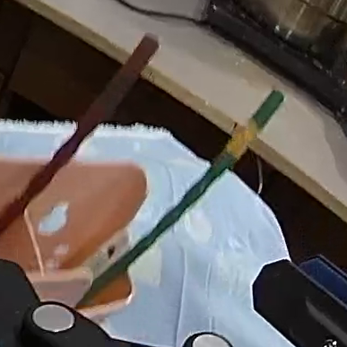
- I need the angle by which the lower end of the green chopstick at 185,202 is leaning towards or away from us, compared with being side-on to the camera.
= 4° away from us
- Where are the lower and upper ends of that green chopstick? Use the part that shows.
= 78,302 and 280,91
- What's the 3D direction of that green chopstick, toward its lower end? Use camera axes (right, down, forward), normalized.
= (-0.71, 0.71, 0.05)
